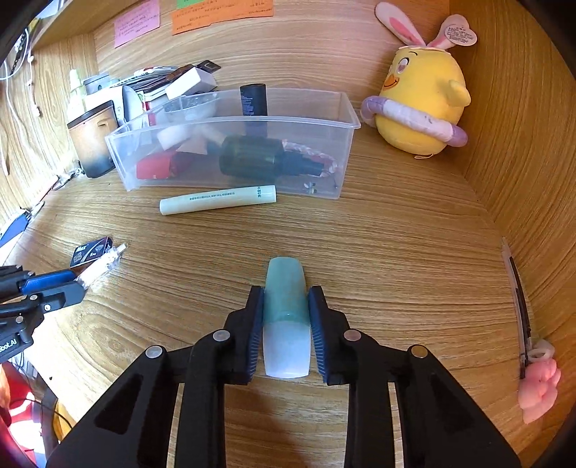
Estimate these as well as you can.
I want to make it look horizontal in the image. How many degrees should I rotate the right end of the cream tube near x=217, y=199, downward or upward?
Turn it 7 degrees down
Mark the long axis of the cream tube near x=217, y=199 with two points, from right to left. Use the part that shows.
x=275, y=193 and x=159, y=208
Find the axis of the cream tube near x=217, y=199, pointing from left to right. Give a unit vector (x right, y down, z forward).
(0.99, -0.10, 0.10)
